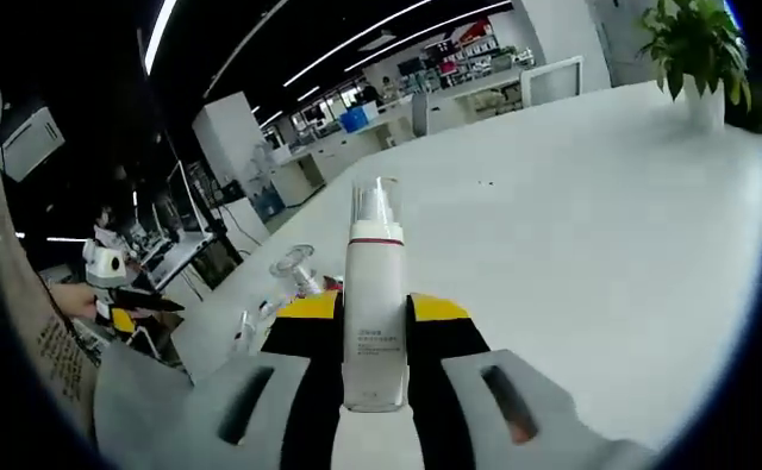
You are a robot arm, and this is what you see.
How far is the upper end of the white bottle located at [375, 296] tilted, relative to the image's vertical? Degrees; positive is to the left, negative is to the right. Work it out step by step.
Ends: upper [374, 177]; lower [377, 411]
Result: 1
